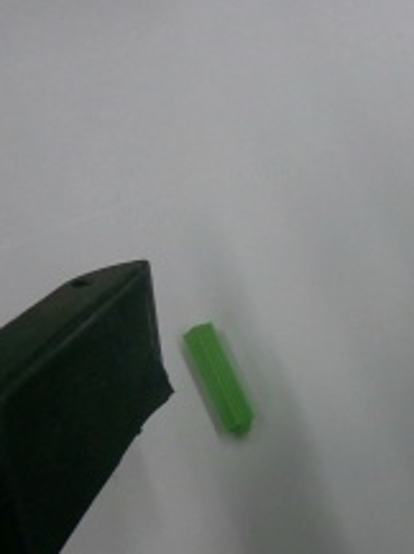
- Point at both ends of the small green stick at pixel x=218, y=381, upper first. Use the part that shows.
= x=193, y=326 and x=243, y=437
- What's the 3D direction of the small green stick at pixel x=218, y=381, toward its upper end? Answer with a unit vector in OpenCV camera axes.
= x=-0.38, y=-0.85, z=0.38
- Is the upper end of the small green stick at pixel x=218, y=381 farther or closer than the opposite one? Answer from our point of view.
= Farther
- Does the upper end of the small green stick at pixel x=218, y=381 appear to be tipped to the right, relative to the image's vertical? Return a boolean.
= False
